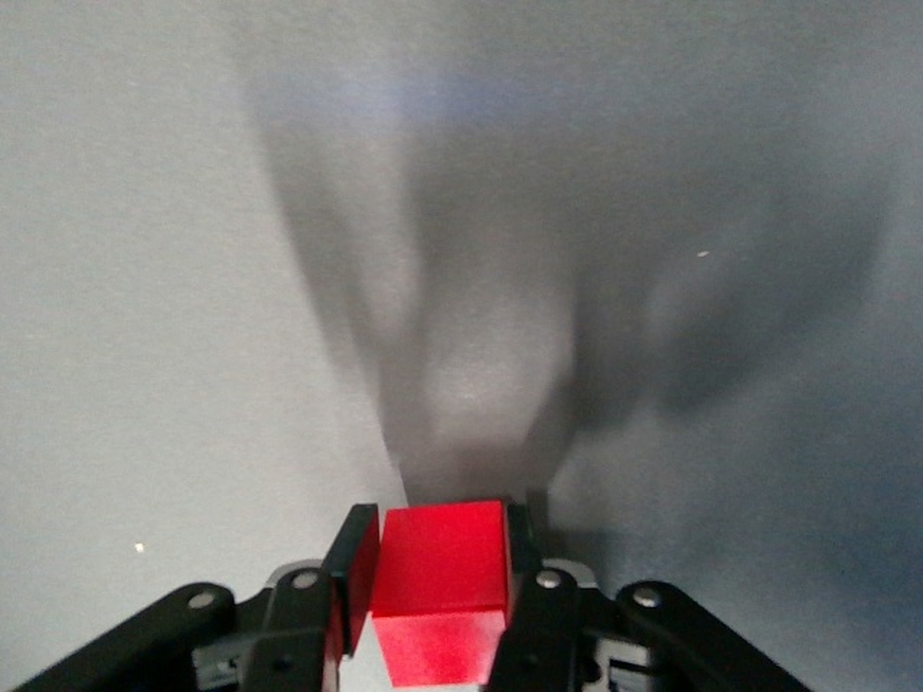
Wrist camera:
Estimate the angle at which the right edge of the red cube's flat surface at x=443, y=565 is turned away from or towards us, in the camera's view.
Towards by 5 degrees.
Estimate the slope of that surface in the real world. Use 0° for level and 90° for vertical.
86 degrees.
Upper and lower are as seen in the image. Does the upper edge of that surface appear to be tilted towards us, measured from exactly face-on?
Nope.
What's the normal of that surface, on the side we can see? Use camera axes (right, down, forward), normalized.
(-0.05, -0.84, -0.54)
